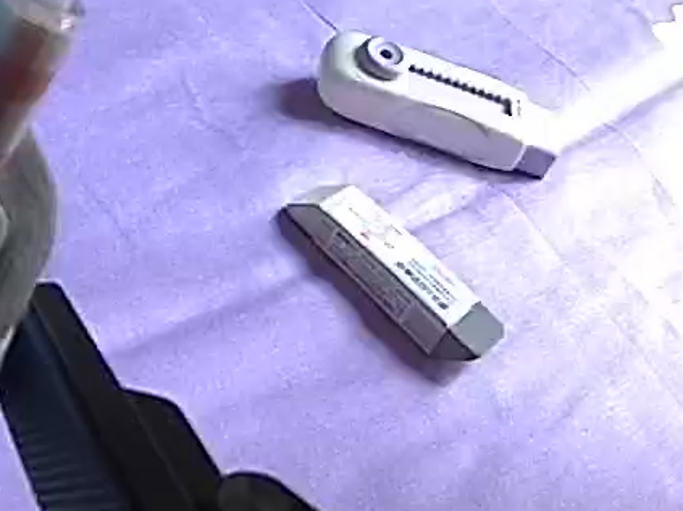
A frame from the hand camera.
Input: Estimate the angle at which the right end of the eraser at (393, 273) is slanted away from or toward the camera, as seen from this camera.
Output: 14 degrees toward
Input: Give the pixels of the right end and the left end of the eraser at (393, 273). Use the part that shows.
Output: (485, 359) and (298, 189)
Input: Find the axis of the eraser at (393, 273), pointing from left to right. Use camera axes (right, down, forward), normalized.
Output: (0.73, 0.62, -0.30)
